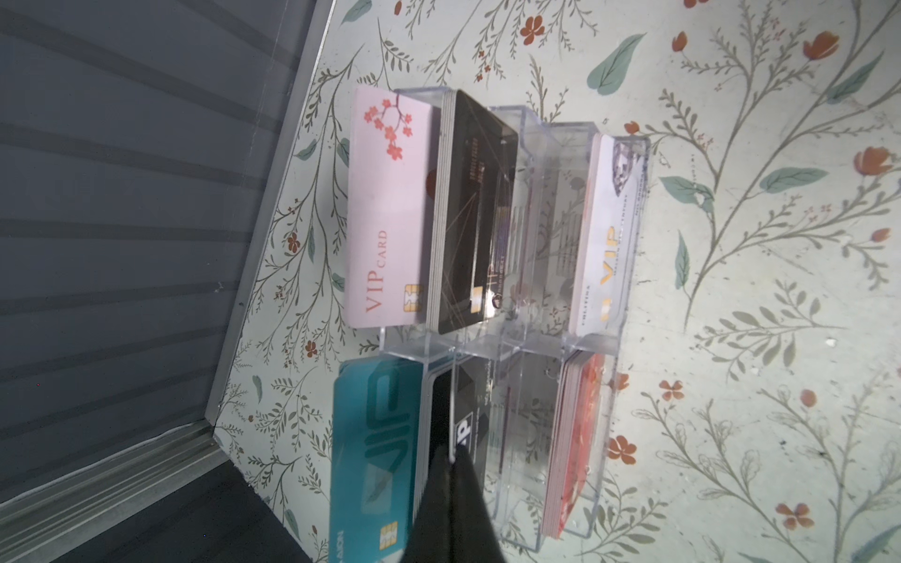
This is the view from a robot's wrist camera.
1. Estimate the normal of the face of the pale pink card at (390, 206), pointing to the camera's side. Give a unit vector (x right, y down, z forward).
x=0.41, y=0.15, z=-0.90
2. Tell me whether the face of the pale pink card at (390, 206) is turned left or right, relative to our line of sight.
Right
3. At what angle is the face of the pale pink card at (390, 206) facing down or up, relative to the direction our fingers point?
17 degrees up
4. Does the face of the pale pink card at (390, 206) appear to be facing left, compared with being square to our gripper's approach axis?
No
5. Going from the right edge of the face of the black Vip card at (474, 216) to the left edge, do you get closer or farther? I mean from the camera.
Closer
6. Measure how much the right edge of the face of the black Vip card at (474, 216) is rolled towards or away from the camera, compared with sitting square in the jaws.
50 degrees away
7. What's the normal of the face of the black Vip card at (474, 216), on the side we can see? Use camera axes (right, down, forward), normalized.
x=0.77, y=0.16, z=-0.62
